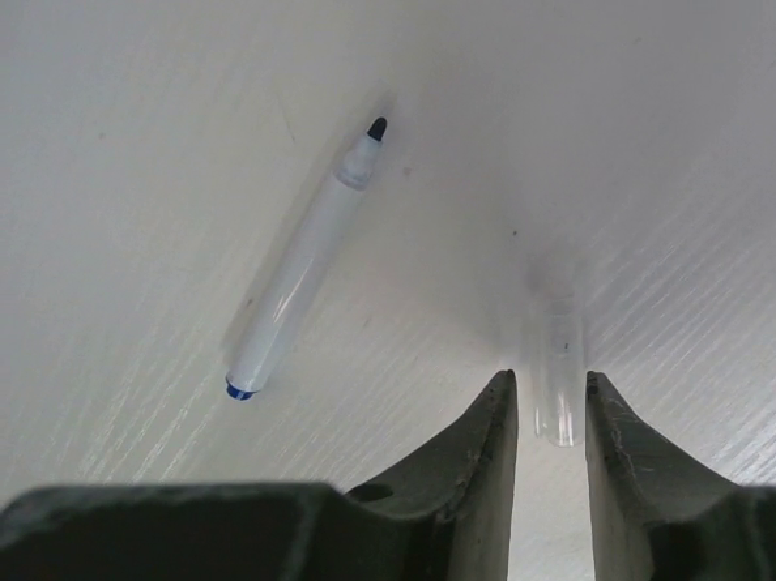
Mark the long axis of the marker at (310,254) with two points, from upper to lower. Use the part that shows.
(380,116) and (239,399)
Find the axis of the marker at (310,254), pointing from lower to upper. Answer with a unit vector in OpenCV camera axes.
(0.43, -0.77, -0.47)
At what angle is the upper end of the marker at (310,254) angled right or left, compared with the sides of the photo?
26° right
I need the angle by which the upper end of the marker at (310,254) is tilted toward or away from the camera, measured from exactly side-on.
30° toward
